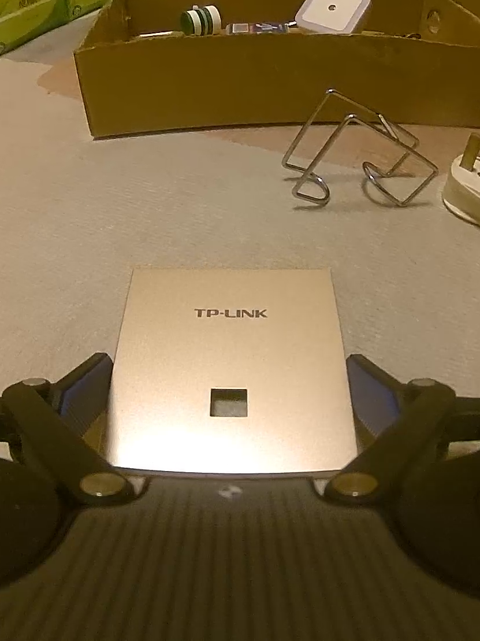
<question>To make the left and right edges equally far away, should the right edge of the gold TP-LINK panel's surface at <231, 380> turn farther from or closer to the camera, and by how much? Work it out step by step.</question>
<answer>Normal (right, down, forward): (0.00, -0.54, -0.84)
Result: turn it farther from the camera by 1 degree</answer>
